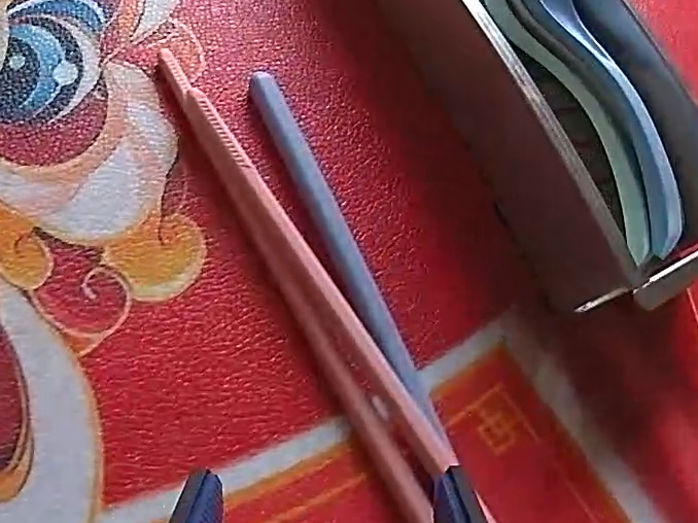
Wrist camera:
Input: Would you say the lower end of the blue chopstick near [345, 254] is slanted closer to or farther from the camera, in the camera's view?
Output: closer to the camera
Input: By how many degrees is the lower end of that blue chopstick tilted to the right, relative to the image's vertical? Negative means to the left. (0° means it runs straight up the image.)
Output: 27
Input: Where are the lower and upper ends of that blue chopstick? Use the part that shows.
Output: [435, 436] and [253, 73]
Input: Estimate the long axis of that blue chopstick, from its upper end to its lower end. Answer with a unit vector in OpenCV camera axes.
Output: x=0.44, y=0.88, z=-0.20
